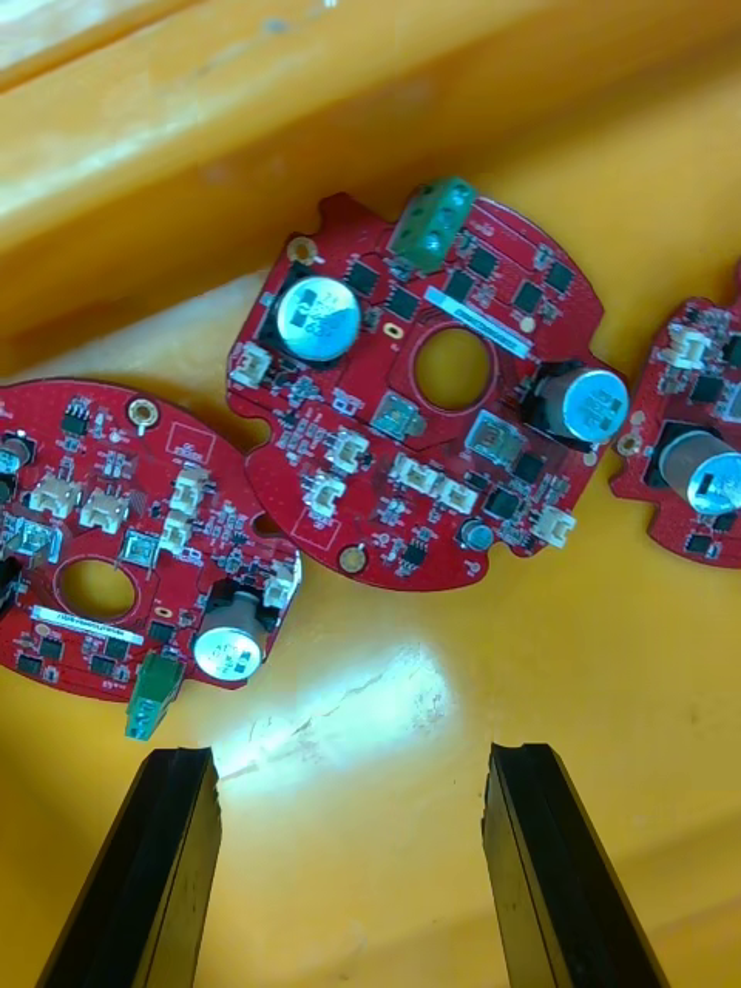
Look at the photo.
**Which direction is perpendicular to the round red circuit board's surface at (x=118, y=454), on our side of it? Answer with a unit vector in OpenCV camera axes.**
(0.09, 0.43, -0.90)

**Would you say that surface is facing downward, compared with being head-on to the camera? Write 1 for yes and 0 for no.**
1

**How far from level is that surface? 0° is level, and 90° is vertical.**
6°

